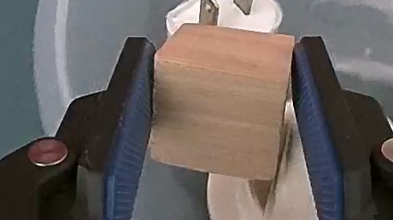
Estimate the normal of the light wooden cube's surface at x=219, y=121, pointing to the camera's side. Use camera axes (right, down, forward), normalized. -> x=-0.24, y=0.58, z=-0.78
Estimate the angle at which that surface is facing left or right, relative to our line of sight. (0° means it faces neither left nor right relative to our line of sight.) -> Left by 15°.
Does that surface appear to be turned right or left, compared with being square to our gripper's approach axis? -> Left.
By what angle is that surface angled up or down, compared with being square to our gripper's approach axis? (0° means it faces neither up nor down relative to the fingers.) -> 0°.
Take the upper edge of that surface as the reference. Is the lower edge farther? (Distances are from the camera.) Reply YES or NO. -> YES
